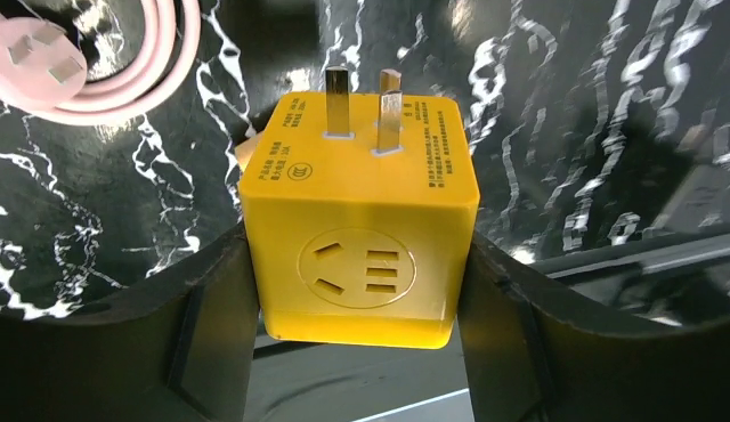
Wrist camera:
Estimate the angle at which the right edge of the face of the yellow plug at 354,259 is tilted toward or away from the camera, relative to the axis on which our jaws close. Toward the camera by 1 deg
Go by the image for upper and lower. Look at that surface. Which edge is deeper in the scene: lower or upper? The lower edge
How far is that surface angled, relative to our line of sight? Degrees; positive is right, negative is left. -4
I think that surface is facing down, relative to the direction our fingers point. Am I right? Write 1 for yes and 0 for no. 0
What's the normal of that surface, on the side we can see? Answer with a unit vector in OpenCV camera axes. (-0.03, 0.60, -0.80)
